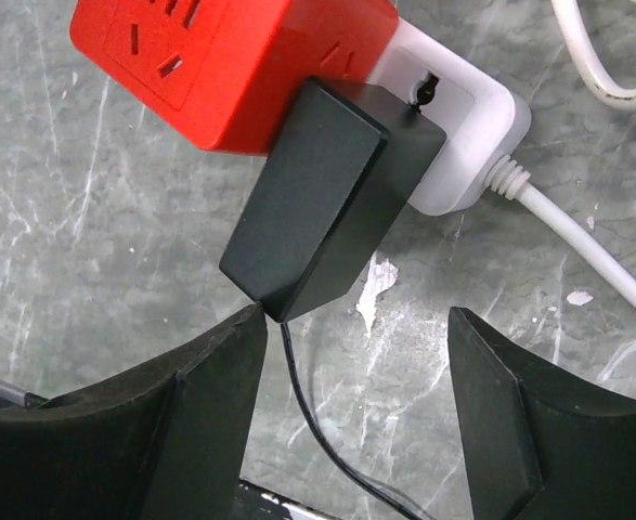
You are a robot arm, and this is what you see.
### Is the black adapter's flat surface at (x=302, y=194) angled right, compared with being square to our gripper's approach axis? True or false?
false

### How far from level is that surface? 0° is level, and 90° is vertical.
2 deg

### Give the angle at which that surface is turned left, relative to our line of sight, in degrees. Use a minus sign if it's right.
33

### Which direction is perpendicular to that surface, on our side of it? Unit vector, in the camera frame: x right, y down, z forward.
x=-0.51, y=0.18, z=-0.84

